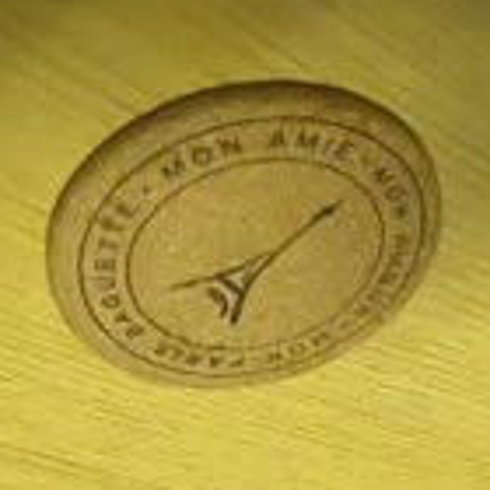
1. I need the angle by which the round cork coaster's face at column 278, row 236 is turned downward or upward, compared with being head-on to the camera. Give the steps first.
Normal (right, down, forward): [0.24, 0.67, -0.70]
Result: Down by 43 deg.
